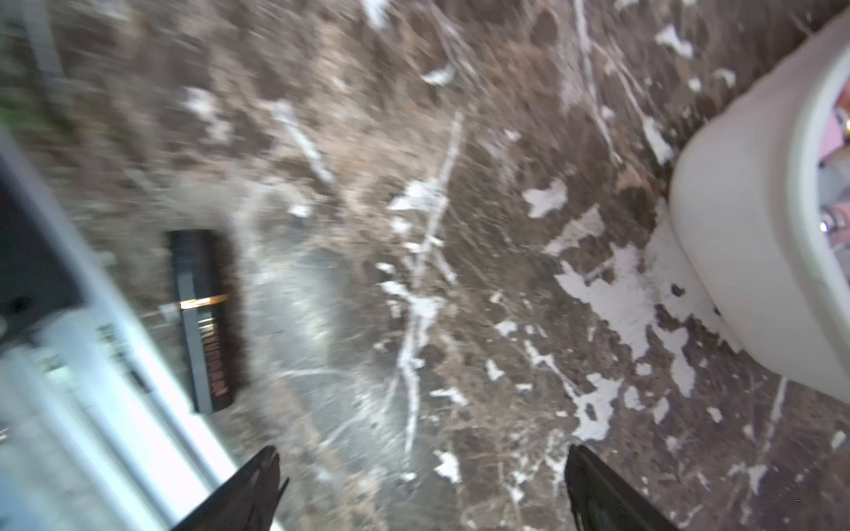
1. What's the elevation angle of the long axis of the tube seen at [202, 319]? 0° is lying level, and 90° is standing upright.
1°
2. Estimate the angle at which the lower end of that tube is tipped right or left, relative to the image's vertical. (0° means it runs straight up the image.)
9° right
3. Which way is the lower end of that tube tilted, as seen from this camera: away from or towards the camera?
away from the camera
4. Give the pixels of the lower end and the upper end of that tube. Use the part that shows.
[216, 411] and [188, 229]
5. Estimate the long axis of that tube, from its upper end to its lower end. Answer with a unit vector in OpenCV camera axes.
(0.09, 0.99, 0.10)
